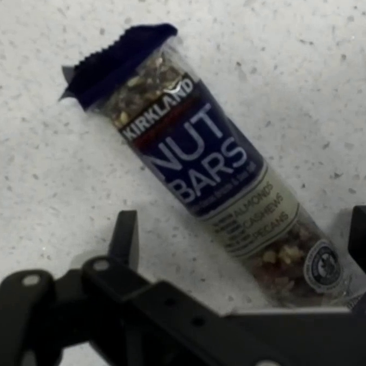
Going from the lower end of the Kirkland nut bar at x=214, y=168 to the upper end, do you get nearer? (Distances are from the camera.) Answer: Yep.
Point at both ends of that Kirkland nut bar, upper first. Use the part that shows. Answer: x=100, y=34 and x=334, y=309
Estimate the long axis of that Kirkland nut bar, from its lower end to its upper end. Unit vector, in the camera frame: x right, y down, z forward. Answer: x=-0.64, y=-0.72, z=-0.28
